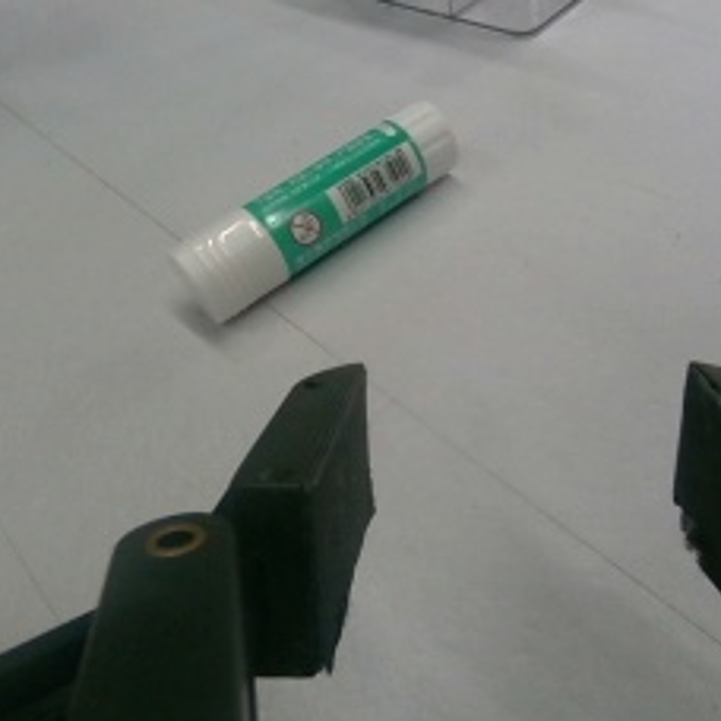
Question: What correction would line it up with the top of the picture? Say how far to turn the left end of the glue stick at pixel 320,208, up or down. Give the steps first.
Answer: Ends: left 189,290; right 448,128
Result: Turn it 32 degrees up.

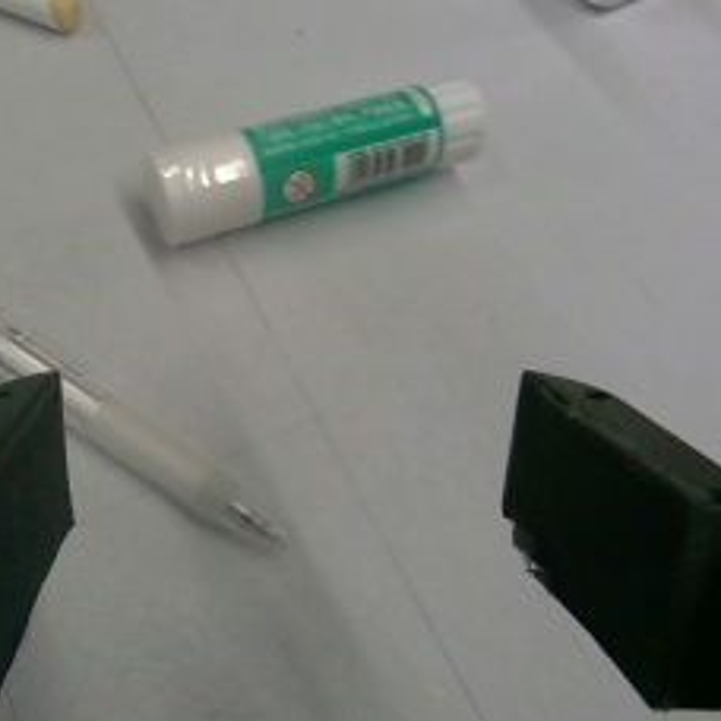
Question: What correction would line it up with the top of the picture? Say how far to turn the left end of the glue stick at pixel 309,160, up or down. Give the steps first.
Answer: Ends: left 150,203; right 482,113
Result: Turn it 15 degrees up.

